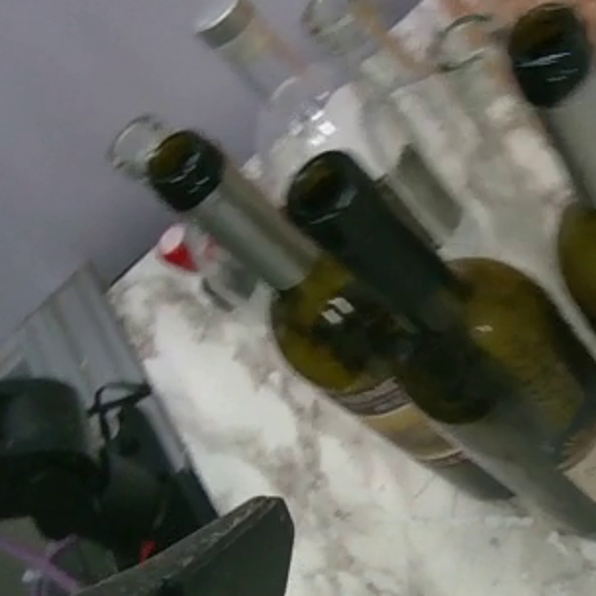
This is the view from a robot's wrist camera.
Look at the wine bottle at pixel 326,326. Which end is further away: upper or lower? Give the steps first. Ends: upper 148,110; lower 484,516
Axis, lower to upper (right, down, forward): x=-0.52, y=-0.64, z=-0.56
Result: the lower end
